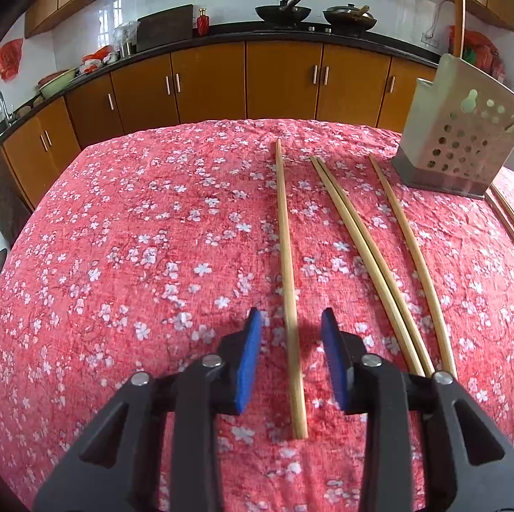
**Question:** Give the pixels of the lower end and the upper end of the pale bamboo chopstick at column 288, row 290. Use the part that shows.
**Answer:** column 300, row 439 and column 277, row 139

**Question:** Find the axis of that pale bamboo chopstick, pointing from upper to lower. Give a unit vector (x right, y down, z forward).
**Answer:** x=-0.01, y=0.80, z=-0.60

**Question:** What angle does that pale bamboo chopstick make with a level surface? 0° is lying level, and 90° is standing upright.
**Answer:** 0 degrees.

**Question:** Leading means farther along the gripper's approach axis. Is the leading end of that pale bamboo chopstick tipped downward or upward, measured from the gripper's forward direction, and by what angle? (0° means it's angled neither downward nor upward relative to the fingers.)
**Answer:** Upward by 38 degrees.

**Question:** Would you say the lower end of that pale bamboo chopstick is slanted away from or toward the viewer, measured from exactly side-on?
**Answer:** Toward the viewer.

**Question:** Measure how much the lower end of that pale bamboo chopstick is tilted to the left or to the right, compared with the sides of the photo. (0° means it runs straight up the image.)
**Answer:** To the right by 4 degrees.

